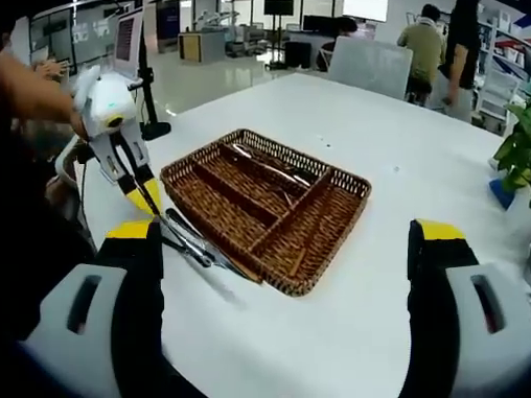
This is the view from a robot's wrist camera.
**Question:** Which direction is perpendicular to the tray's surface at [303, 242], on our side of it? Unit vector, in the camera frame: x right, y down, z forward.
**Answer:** x=-0.01, y=-0.67, z=-0.75

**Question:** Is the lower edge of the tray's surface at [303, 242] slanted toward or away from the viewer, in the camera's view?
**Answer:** toward

